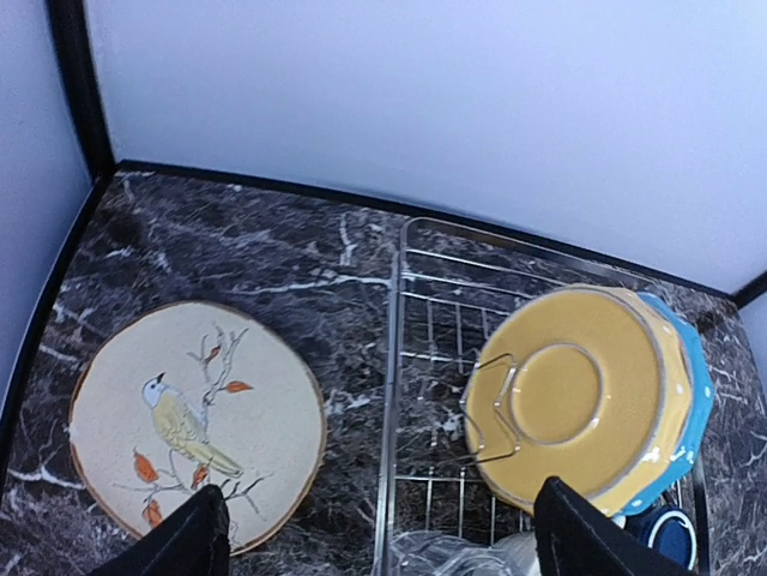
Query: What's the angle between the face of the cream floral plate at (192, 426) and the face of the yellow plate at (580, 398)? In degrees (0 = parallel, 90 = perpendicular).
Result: 62 deg
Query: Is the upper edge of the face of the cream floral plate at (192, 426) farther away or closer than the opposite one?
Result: farther away
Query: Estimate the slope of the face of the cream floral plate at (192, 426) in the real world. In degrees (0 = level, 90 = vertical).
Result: 1 deg
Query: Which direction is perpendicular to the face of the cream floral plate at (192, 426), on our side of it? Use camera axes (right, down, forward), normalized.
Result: (0.28, -0.49, -0.82)
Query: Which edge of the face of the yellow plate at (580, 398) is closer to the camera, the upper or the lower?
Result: the lower edge
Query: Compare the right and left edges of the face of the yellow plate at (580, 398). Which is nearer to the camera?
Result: the right edge
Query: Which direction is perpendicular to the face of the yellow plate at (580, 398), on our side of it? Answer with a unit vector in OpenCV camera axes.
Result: (-0.72, -0.38, -0.58)
